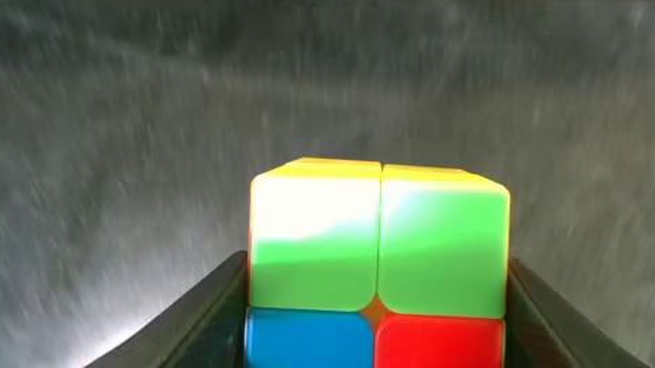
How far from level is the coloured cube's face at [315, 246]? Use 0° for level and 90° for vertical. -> 10°
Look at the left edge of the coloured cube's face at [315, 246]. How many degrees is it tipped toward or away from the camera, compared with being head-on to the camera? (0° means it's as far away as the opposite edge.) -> Away by 10°
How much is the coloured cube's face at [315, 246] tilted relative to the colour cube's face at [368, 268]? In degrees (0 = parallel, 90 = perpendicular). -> 1°
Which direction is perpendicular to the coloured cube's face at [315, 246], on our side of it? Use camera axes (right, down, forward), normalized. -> [-0.15, 0.07, -0.99]
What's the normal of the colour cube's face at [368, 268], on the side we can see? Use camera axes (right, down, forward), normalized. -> [-0.13, 0.06, -0.99]
